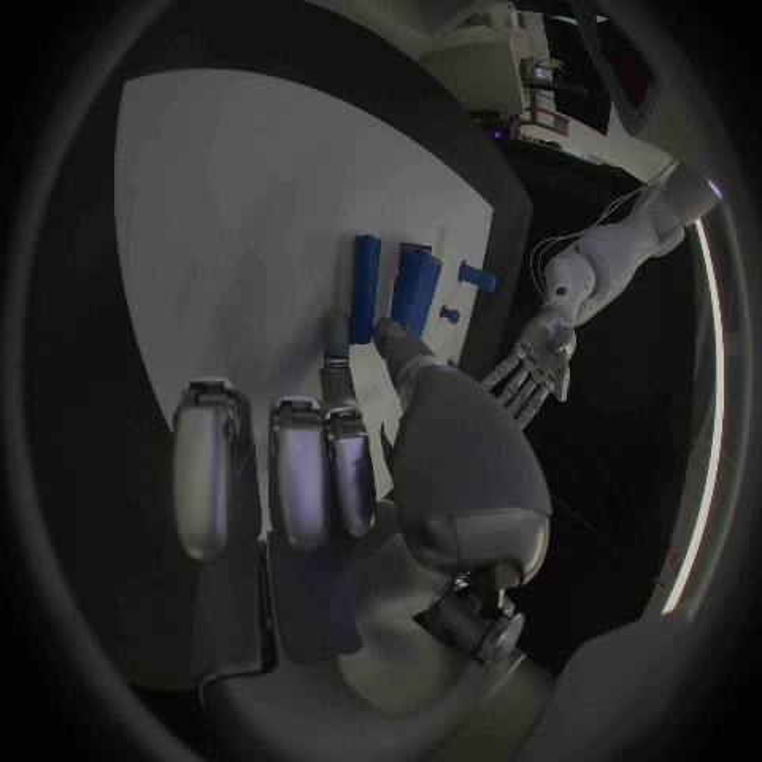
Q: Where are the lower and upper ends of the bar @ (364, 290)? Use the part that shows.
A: (358, 344) and (369, 235)
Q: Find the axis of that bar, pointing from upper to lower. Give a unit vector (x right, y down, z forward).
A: x=-0.15, y=0.84, z=0.52
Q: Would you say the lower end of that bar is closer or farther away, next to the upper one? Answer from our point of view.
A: farther away
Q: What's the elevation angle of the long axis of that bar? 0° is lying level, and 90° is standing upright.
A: 1°
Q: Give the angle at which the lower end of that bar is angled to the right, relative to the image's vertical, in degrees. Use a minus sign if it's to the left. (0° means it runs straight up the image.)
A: -6
